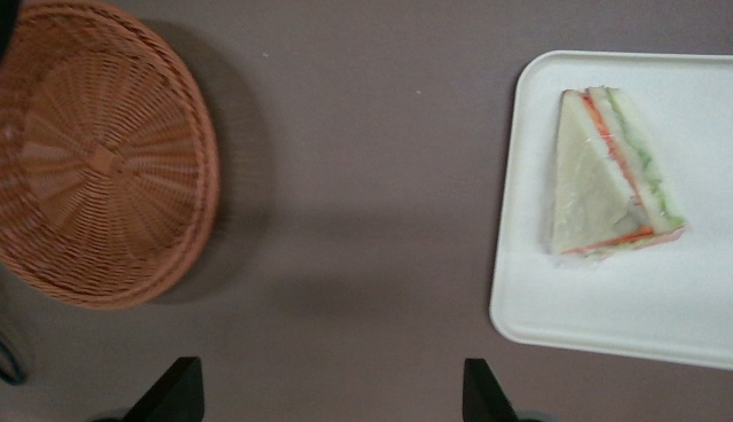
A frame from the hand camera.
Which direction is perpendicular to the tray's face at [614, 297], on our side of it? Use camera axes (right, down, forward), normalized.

x=-0.17, y=0.15, z=-0.97

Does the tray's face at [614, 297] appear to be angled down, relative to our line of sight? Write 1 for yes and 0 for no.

1

